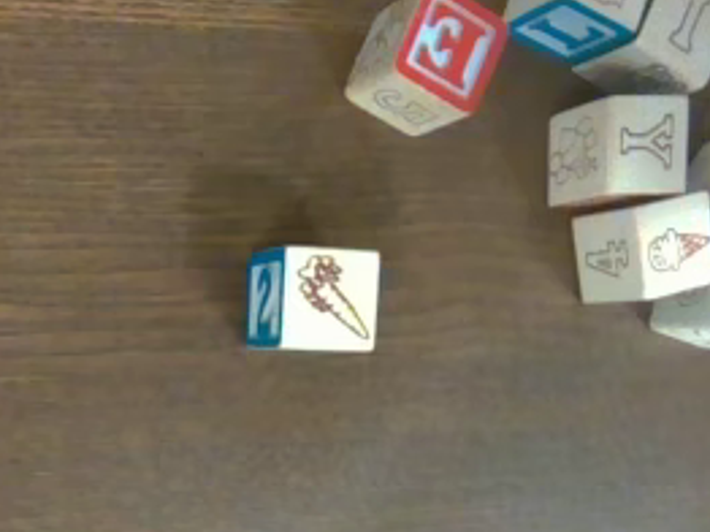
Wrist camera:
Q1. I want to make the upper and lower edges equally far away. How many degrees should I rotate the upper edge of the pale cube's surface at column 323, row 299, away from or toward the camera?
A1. turn it 1 degree toward the camera

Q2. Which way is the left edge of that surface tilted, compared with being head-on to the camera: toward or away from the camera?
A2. toward the camera

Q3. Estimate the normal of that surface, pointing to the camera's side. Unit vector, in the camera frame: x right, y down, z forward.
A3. [0.44, -0.05, -0.90]

